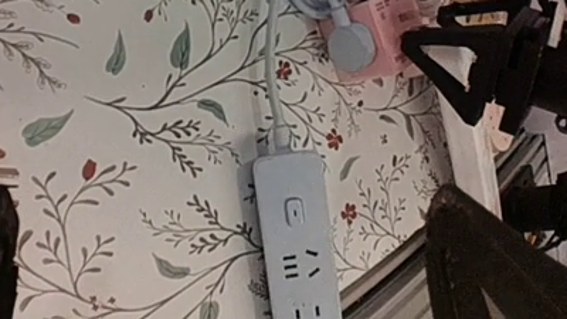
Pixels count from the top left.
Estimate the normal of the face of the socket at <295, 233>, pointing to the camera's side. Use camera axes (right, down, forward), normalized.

[0.30, 0.00, -0.95]

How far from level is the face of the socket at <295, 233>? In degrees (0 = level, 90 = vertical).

27°.

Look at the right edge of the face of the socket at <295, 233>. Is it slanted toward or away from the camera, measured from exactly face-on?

Away from the camera.

